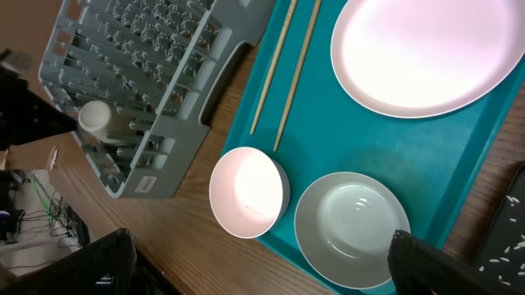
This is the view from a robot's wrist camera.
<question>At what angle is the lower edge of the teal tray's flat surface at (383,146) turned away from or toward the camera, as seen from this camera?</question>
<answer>toward by 6 deg</answer>
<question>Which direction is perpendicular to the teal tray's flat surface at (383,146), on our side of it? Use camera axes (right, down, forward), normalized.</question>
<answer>x=-0.52, y=-0.10, z=-0.85</answer>
